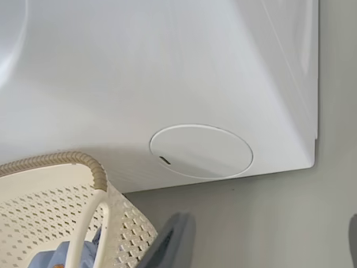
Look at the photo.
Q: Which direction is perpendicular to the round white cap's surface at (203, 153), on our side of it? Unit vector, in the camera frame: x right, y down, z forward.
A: x=-0.15, y=0.83, z=-0.53
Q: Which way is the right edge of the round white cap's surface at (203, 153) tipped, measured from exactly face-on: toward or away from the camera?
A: toward the camera
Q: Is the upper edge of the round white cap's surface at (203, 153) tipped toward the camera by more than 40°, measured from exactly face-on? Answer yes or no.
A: yes
